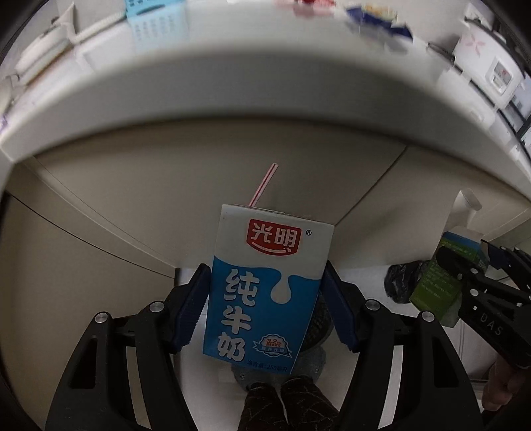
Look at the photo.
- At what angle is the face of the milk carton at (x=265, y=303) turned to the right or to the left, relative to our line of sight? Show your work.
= Normal (right, down, forward): (-0.06, -0.17, -0.98)
Result: Left by 3 degrees
